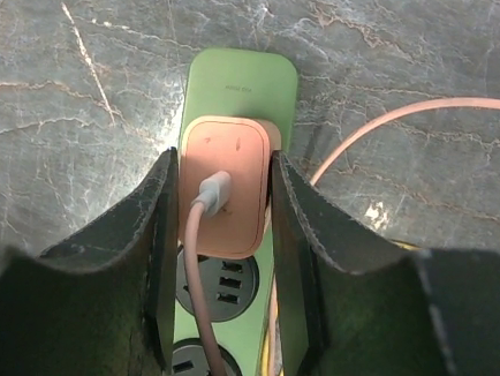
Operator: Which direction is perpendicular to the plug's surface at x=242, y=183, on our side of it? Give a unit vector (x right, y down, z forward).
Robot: (-0.05, 0.13, -0.99)
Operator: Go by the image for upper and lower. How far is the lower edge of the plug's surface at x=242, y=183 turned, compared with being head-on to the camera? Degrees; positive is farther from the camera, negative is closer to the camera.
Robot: 7
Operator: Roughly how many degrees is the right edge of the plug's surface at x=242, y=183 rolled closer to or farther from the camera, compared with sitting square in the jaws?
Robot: Closer by 5°
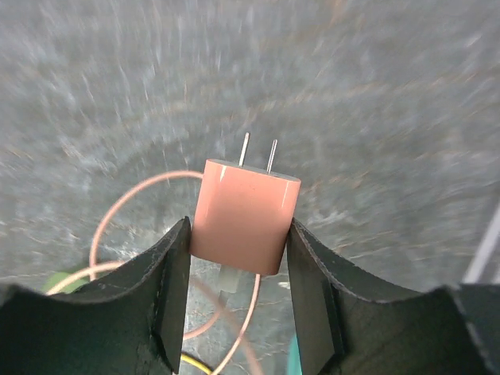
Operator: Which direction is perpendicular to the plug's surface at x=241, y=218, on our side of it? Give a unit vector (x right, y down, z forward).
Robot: (-0.02, 0.09, -1.00)
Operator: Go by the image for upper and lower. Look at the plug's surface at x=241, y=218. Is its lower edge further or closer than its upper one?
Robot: Further
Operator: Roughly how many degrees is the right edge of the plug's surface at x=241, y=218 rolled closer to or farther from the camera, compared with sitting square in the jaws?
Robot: Closer by 2°
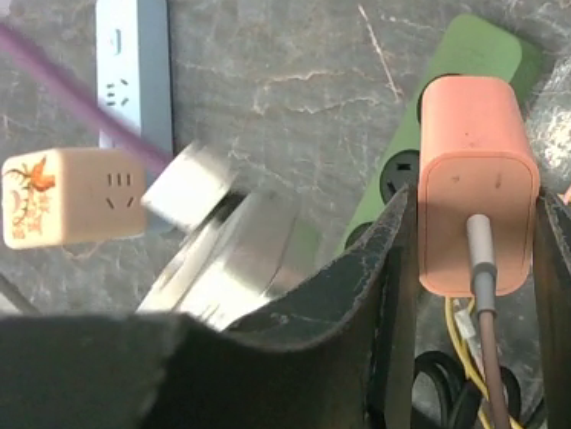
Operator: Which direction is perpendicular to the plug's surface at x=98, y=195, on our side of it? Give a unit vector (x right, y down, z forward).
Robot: (0.71, -0.02, -0.70)
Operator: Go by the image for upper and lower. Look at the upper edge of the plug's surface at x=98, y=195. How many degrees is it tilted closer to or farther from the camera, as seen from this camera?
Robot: Farther by 2°
